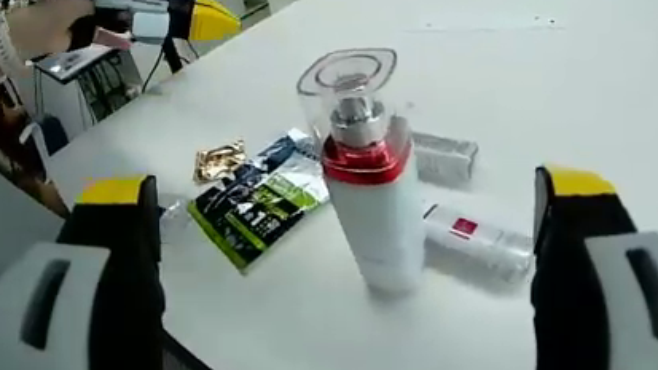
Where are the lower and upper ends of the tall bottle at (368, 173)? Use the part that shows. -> (403, 292) and (335, 52)
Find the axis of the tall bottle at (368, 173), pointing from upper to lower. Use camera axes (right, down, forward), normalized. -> (0.26, 0.77, 0.59)
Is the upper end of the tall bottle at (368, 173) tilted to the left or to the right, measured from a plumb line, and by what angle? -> 1° to the left
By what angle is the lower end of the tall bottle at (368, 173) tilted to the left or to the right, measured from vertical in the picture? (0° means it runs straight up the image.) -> 16° to the right
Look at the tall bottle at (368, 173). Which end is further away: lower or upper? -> the lower end
